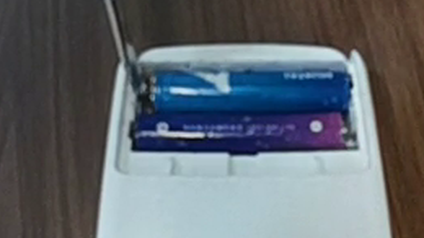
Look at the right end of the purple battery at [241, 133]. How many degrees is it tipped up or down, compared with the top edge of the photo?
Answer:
0 degrees.
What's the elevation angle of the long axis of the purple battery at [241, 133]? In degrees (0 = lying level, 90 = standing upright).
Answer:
32 degrees.
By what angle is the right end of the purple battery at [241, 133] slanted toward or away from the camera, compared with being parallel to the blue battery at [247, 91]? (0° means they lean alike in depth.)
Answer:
0 degrees.
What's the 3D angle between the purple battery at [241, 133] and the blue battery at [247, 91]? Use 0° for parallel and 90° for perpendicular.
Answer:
1 degree.
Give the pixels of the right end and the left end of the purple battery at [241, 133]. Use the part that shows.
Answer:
[349, 131] and [132, 133]
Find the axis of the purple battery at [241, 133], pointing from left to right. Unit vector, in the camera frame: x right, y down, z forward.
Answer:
[1.00, 0.00, -0.04]
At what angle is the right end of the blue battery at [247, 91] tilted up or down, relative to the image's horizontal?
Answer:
0 degrees.
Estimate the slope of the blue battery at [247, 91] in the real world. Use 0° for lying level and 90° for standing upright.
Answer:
31 degrees.
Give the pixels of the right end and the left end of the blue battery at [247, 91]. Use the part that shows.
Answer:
[350, 91] and [144, 90]
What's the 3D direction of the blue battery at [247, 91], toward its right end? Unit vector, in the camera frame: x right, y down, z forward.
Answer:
[1.00, 0.01, -0.05]
